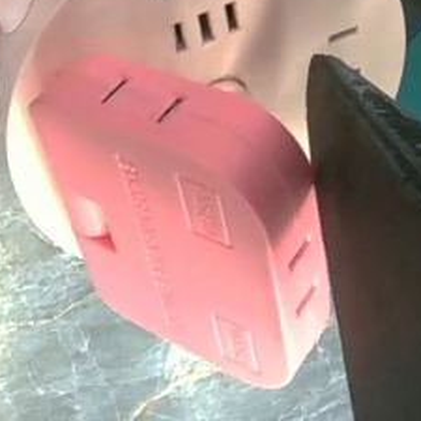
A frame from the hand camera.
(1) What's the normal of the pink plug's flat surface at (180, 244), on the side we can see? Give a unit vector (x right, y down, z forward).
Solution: [-0.62, 0.56, -0.55]
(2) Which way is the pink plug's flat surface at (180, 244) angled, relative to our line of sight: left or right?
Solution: Left.
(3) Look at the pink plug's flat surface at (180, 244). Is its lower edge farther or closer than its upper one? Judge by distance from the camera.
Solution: Farther.
